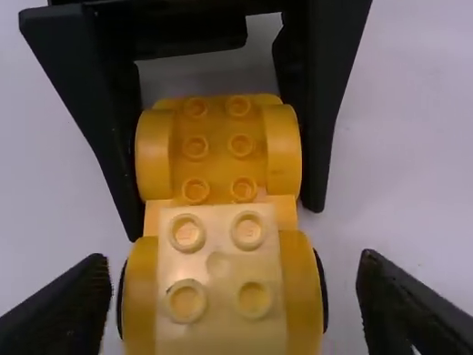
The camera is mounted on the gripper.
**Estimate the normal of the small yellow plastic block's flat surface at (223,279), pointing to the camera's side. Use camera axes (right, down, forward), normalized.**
x=-0.03, y=-0.26, z=-0.97

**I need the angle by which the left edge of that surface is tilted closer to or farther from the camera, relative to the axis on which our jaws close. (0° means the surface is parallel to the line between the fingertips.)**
2° farther

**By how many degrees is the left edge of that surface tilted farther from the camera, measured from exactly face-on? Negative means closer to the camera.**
4

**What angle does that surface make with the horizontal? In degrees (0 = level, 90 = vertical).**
7°

